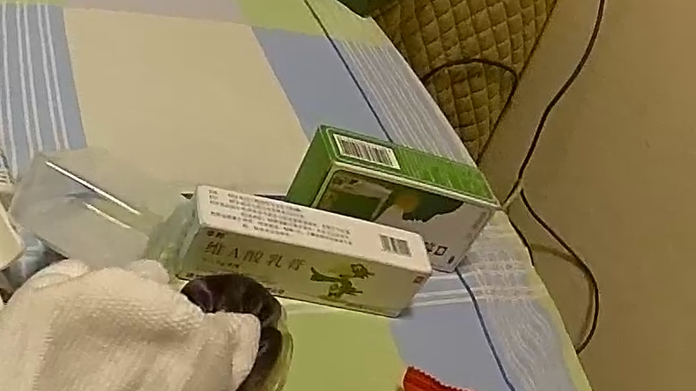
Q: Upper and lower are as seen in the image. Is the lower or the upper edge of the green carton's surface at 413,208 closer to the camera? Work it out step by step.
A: Normal (right, down, forward): (0.26, 0.65, -0.71)
Result: Upper.
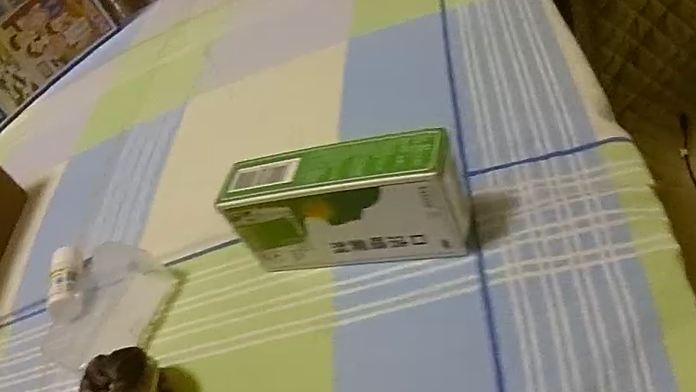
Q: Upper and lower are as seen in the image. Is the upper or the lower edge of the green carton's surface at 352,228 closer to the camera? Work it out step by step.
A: Normal (right, down, forward): (-0.22, 0.70, -0.68)
Result: Upper.
